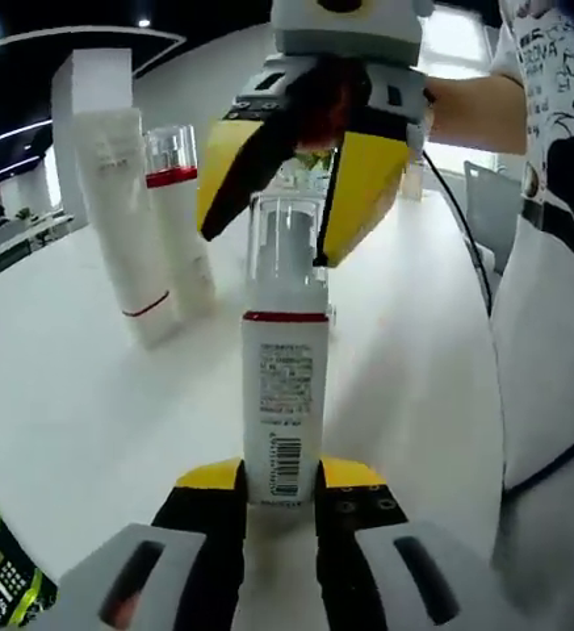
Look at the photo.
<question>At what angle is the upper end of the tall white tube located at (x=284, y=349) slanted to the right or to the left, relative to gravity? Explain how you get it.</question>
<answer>Ends: upper (x=281, y=193); lower (x=285, y=505)
Axis, lower to upper (right, down, forward): x=-0.02, y=-0.99, z=-0.15
Up: x=-0.03, y=-0.84, z=-0.54
Result: to the right by 1°</answer>
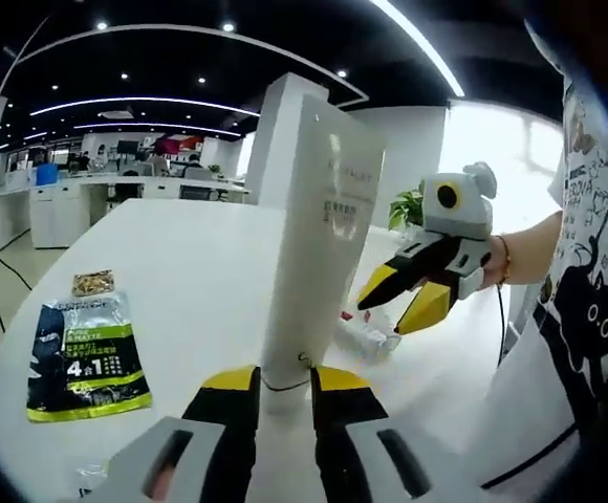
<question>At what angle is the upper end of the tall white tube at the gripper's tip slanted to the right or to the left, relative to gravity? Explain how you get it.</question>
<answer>Ends: upper (x=347, y=101); lower (x=275, y=409)
Axis, lower to upper (right, down, forward): x=0.19, y=-0.92, z=-0.33
Up: x=0.23, y=-0.93, z=-0.28
Result: to the left by 2°</answer>
